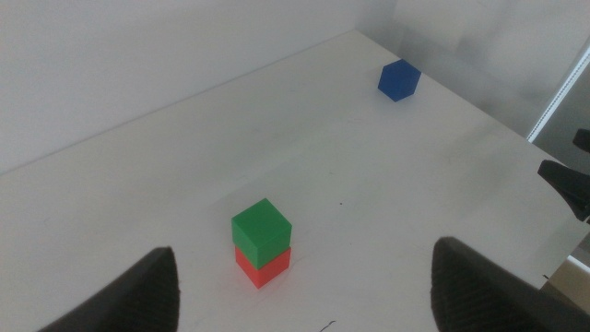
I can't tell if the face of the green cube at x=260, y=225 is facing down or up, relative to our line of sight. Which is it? up
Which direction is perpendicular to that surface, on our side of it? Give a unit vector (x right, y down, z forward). (0.13, -0.60, -0.79)
